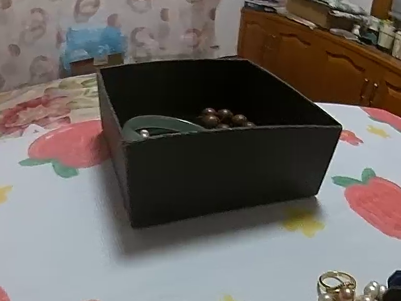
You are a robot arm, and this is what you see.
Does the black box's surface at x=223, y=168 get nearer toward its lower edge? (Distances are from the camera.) No
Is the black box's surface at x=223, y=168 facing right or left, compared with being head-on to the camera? Right
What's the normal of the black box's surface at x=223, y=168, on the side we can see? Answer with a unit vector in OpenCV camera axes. (0.35, 0.53, -0.77)
